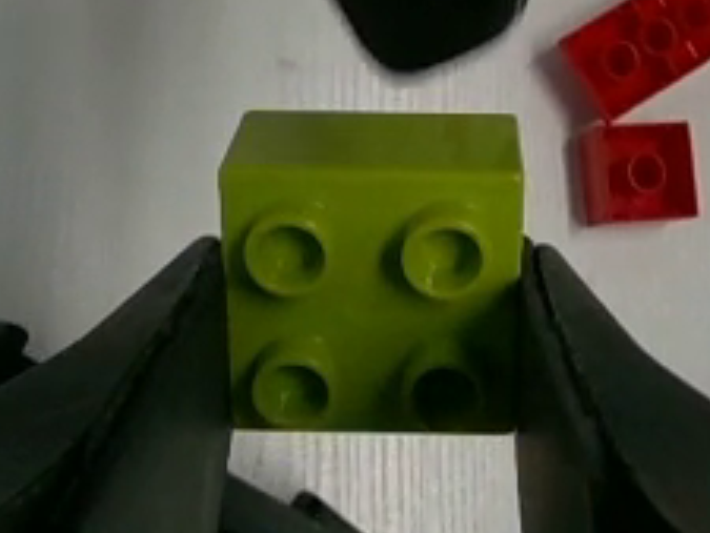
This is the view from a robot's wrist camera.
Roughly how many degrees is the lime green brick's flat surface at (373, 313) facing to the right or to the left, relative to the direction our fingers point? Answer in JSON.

{"direction": "left", "degrees": 2}

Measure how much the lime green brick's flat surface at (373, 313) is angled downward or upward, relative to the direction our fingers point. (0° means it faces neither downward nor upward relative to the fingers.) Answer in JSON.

{"direction": "up", "degrees": 35}

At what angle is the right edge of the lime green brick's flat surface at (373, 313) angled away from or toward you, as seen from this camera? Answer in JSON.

{"direction": "toward", "degrees": 4}

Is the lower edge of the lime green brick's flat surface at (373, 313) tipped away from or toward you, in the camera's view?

Away

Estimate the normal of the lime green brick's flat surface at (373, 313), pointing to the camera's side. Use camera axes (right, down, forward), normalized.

(-0.08, 0.38, -0.92)

